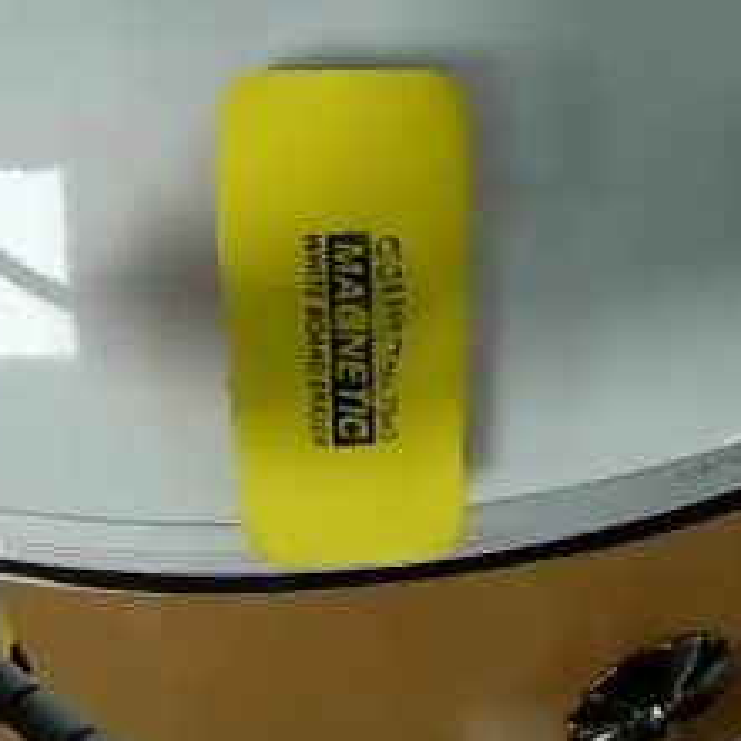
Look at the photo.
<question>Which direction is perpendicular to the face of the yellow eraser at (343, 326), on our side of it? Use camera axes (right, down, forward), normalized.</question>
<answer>x=0.10, y=0.34, z=-0.93</answer>
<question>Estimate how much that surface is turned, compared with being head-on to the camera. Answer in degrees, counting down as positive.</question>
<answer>17</answer>
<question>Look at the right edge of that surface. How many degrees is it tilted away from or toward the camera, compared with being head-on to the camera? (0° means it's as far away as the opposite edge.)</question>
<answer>4 degrees away</answer>
